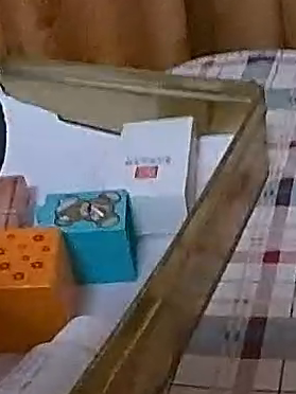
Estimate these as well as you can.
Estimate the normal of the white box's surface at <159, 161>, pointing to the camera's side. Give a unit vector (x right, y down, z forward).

(-0.15, -0.81, -0.57)

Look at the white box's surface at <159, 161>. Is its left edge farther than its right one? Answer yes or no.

Yes

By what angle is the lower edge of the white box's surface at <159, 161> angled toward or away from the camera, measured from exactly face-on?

Toward the camera by 58°

